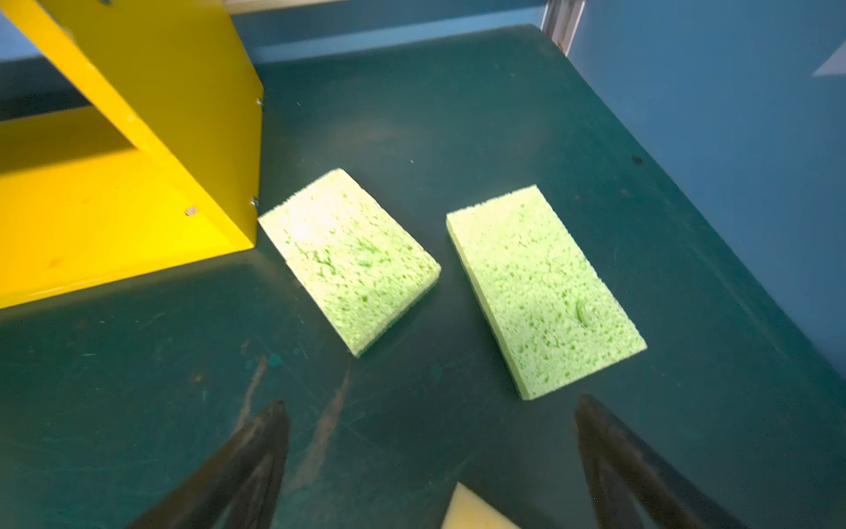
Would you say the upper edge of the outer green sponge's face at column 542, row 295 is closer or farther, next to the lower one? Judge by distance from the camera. farther
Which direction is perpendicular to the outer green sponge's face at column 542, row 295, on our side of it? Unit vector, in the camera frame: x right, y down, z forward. x=-0.03, y=-0.46, z=-0.89
